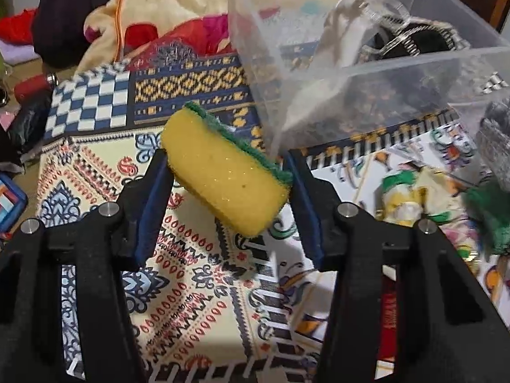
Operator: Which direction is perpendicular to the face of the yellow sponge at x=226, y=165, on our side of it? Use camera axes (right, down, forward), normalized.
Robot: x=0.01, y=-0.35, z=-0.94
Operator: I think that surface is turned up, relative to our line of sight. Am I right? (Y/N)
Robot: Y
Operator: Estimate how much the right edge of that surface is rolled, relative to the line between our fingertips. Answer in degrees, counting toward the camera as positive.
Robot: 5
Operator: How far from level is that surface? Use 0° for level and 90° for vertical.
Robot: 5°
